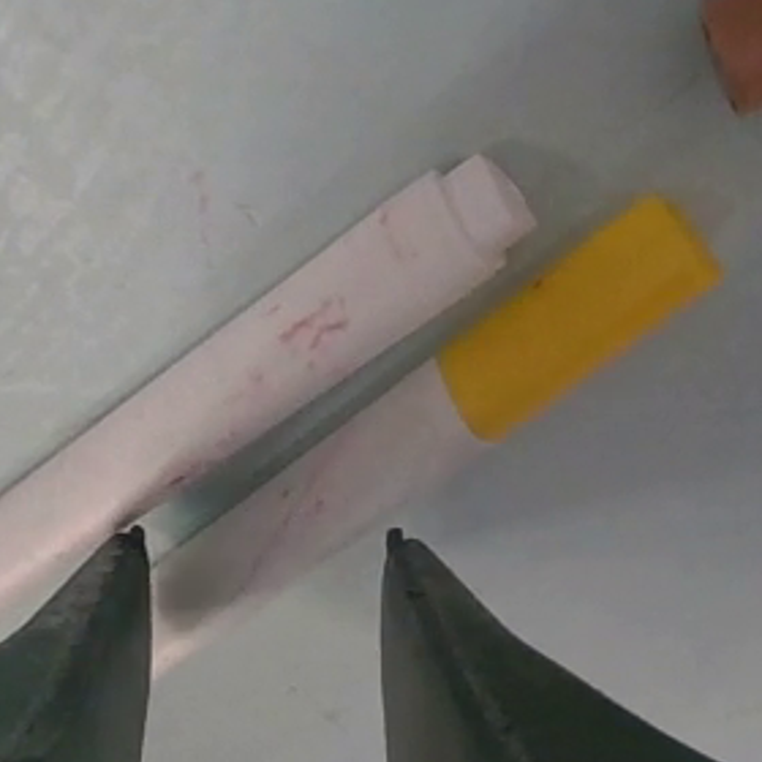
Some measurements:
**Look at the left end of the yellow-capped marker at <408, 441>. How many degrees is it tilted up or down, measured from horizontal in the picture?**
36° down

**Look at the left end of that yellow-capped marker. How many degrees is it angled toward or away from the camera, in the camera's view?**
26° away from the camera

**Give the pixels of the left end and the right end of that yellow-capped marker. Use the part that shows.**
<134, 642> and <694, 230>

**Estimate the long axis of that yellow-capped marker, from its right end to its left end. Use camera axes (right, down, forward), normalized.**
(-0.73, 0.57, 0.39)

